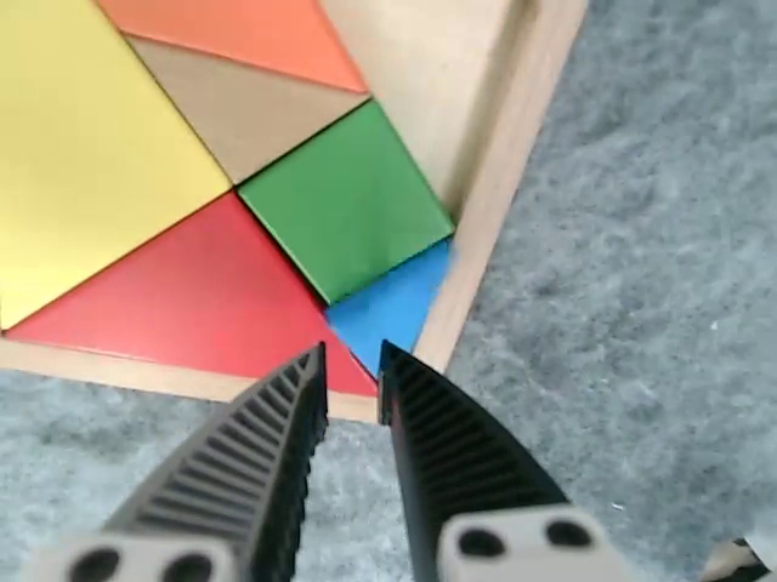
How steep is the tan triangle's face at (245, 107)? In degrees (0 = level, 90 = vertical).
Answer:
3 deg
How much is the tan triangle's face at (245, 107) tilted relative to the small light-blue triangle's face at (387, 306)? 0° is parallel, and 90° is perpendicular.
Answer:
3 deg
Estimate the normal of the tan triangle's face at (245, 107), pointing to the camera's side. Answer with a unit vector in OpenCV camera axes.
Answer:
(0.07, 0.43, -0.90)
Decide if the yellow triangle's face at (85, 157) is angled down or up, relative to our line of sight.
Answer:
down
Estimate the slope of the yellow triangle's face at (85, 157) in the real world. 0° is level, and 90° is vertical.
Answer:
2 deg
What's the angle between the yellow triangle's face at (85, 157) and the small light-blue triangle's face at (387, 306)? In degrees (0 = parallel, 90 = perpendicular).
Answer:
4 deg
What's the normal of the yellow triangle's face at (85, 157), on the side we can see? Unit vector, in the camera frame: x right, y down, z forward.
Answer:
(0.04, 0.48, -0.88)
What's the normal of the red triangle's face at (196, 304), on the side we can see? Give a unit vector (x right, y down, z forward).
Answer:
(0.04, 0.49, -0.87)
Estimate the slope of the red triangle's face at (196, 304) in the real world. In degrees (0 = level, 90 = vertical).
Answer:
2 deg
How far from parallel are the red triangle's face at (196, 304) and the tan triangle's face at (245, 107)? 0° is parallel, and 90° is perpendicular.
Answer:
4 deg
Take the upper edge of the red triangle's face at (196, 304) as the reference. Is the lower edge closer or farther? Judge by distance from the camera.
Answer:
farther
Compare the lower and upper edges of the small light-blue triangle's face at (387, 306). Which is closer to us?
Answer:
the upper edge
